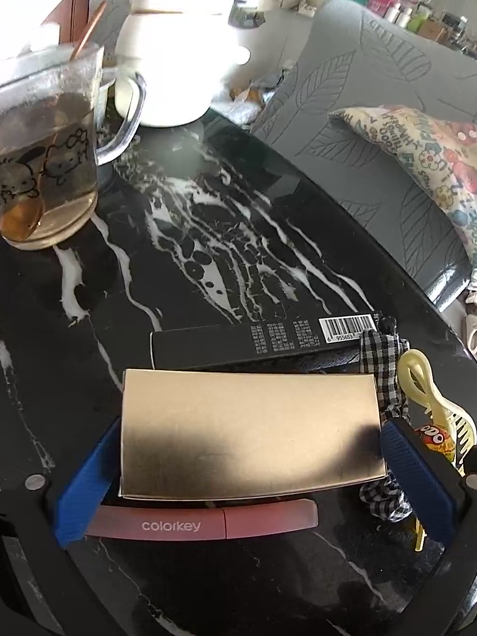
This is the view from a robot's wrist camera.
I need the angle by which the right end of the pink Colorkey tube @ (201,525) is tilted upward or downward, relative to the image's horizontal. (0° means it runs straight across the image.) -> 2 degrees upward.
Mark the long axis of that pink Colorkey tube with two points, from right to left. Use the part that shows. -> (317,510) and (84,520)
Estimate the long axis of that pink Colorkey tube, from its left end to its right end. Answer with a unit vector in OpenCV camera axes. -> [0.98, 0.05, 0.21]
